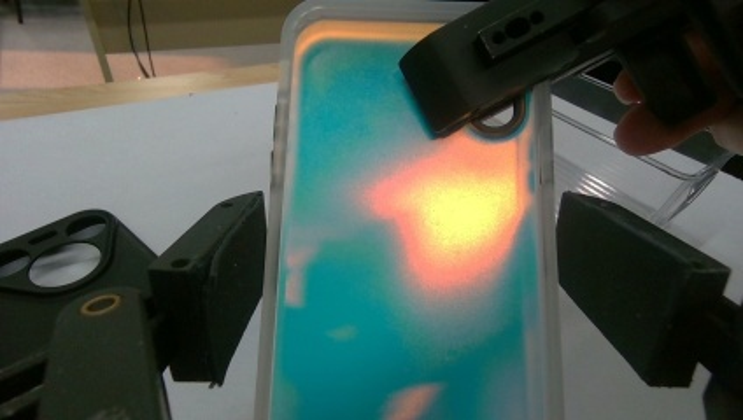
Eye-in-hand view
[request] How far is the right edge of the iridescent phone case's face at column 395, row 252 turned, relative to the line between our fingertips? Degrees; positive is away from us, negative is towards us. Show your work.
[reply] Normal (right, down, forward): [-0.01, -0.16, -0.99]
Line between the fingertips: [1.00, 0.00, 0.00]
Result: 0
